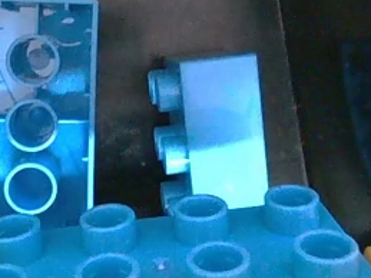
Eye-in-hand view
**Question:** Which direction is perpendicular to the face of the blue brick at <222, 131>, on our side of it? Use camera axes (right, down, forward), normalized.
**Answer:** [0.13, 0.16, -0.98]

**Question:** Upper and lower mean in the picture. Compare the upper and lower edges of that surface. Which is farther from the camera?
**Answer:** lower

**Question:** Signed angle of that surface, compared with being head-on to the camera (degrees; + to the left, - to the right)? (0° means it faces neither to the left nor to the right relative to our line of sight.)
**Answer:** -11

